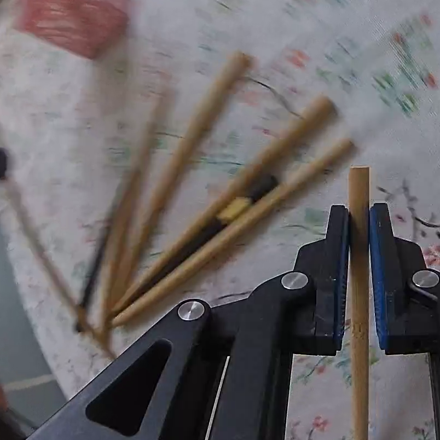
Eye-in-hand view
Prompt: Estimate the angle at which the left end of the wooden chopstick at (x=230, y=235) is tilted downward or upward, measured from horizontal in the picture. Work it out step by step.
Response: Ends: left (x=114, y=327); right (x=350, y=139)
Result: Downward by 39°

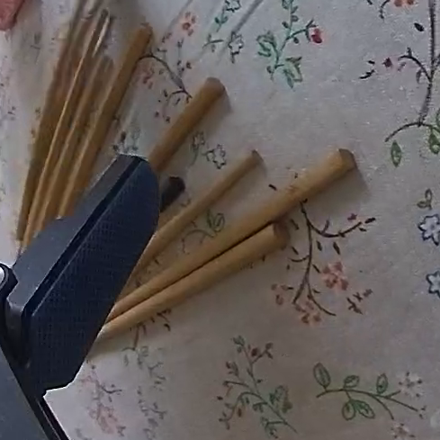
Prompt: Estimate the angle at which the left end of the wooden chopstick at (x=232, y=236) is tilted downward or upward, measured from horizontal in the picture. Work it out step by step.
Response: Ends: left (x=110, y=311); right (x=352, y=154)
Result: Downward by 33°

